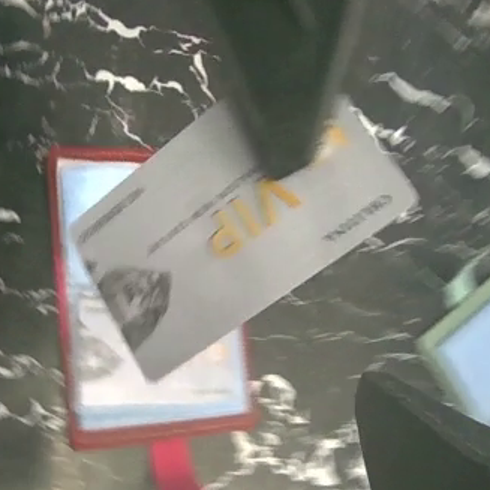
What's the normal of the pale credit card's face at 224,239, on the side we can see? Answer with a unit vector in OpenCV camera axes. [-0.33, -0.05, -0.94]
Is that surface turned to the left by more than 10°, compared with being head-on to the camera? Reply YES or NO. YES
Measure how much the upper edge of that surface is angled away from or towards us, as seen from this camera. 3° away
